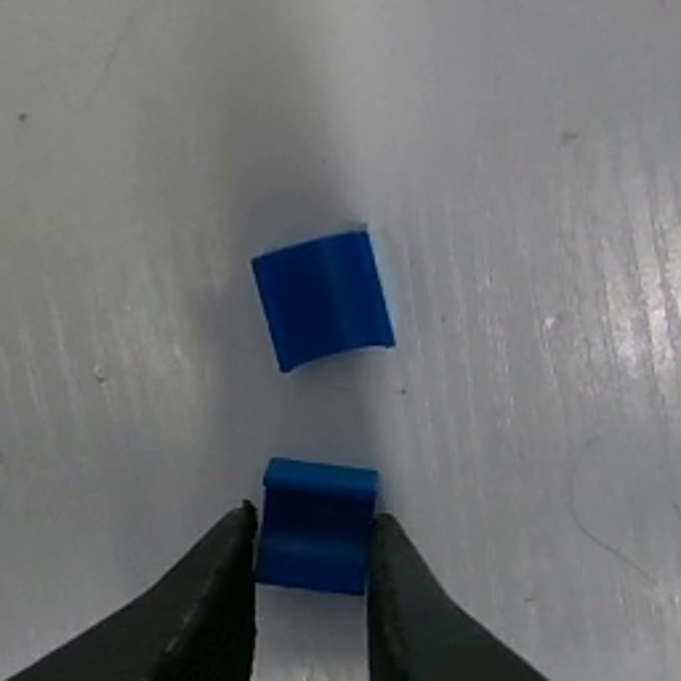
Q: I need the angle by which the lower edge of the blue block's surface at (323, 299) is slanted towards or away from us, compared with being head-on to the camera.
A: away by 7°
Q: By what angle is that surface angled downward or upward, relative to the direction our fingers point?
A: up by 37°
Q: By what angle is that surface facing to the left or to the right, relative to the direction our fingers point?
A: left by 2°
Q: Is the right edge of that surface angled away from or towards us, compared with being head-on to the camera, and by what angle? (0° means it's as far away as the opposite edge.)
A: towards by 4°
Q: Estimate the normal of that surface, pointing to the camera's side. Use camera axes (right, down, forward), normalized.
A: [-0.05, 0.16, -0.99]
